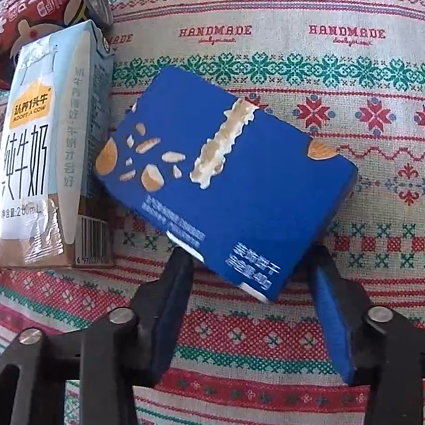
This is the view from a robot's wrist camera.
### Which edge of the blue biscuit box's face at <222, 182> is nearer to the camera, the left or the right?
the right edge

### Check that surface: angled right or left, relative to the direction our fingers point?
left

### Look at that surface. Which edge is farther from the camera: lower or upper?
the upper edge

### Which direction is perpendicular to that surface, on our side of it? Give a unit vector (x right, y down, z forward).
(-0.24, -0.15, -0.96)

